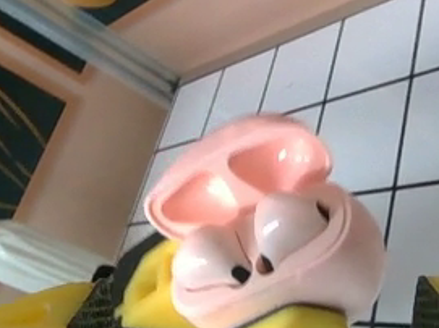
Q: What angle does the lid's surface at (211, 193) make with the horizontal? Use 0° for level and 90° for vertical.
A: 59 degrees
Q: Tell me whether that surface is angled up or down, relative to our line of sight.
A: Down
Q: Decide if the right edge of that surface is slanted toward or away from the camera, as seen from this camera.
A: Toward
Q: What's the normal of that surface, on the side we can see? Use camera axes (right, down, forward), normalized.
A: [-0.26, 0.31, -0.91]
